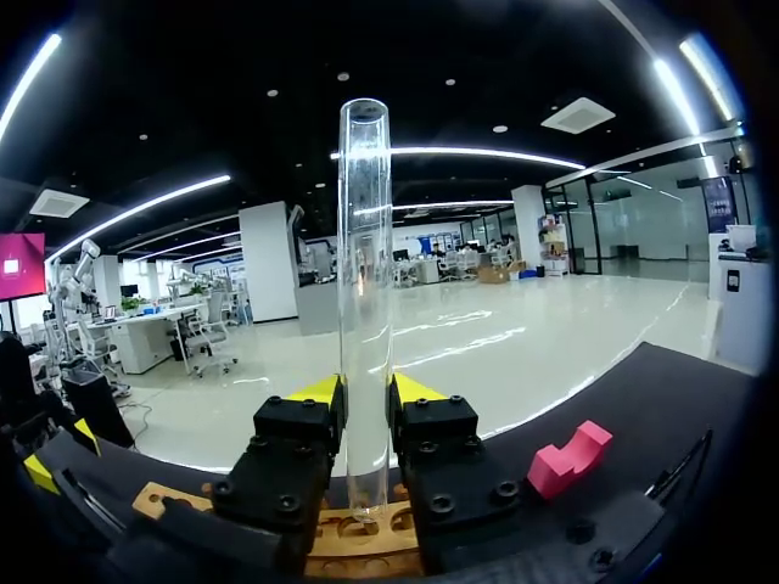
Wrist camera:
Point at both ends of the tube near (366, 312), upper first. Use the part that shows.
(367, 99) and (369, 522)
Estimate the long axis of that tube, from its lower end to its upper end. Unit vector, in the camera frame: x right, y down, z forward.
x=0.00, y=-1.00, z=-0.06
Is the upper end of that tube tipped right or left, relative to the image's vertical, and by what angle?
0°.
